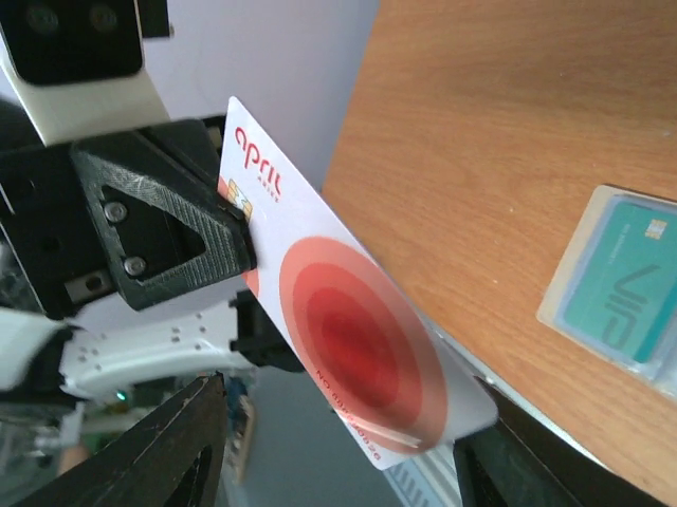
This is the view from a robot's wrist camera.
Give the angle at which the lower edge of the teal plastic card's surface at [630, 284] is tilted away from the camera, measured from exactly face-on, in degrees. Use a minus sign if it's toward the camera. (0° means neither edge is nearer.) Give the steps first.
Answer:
Normal (right, down, forward): x=-0.87, y=-0.15, z=-0.48
Result: -6
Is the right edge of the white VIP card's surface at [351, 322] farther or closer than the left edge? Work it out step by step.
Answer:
Normal (right, down, forward): x=-0.72, y=0.34, z=-0.60
Result: Closer
